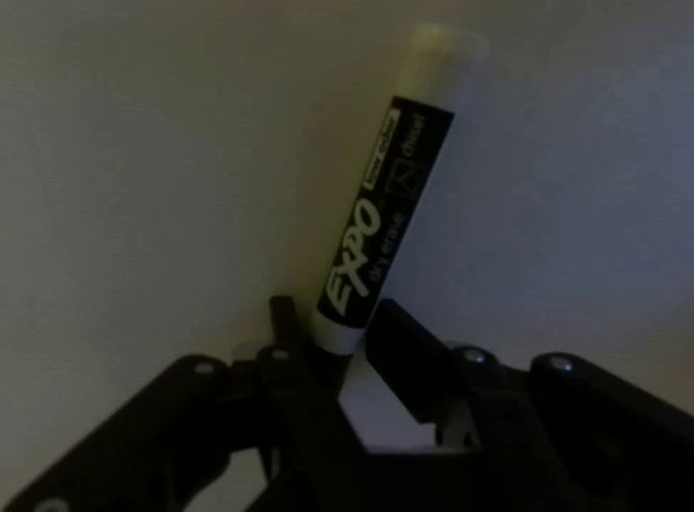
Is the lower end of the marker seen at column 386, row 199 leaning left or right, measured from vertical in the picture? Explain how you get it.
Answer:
Ends: lower column 327, row 350; upper column 454, row 28
Result: left
